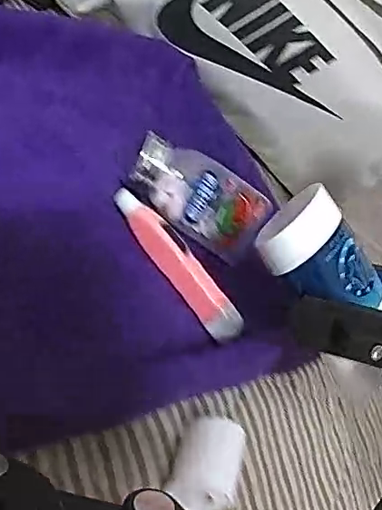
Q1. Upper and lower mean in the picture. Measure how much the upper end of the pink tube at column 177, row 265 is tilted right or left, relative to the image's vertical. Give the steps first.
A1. Ends: upper column 117, row 192; lower column 234, row 340
Result: Left by 38 deg

